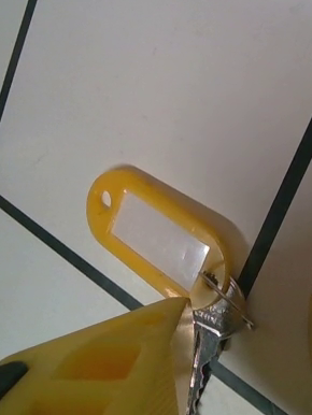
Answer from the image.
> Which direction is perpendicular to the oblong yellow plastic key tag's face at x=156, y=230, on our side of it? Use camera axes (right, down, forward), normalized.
x=-0.60, y=0.08, z=-0.79
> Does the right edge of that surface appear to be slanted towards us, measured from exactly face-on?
yep
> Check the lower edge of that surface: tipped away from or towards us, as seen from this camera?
away from us
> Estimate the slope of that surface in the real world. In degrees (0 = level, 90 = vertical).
1°
